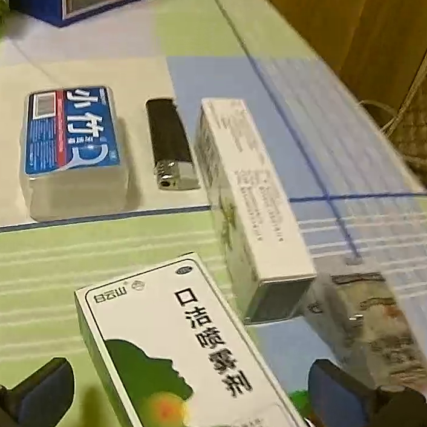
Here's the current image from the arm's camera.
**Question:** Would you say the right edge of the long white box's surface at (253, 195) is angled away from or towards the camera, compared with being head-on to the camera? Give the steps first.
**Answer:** Normal (right, down, forward): x=0.16, y=-0.65, z=-0.74
Result: away

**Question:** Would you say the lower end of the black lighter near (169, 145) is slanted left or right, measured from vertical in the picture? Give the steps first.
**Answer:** Ends: lower (179, 193); upper (160, 97)
Result: right

